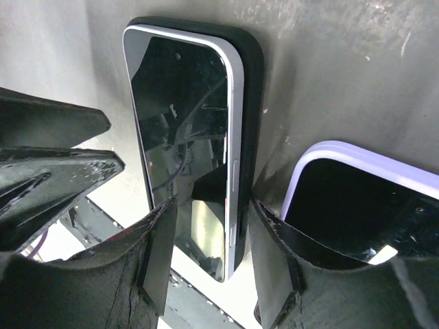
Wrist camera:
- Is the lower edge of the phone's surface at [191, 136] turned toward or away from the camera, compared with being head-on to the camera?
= Away.
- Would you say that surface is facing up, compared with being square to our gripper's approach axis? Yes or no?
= Yes.
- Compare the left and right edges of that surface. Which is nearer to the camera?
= Right.
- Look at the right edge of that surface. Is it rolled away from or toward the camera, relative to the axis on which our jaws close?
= Toward.
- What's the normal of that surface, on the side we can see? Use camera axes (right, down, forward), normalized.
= (-0.62, 0.43, -0.66)
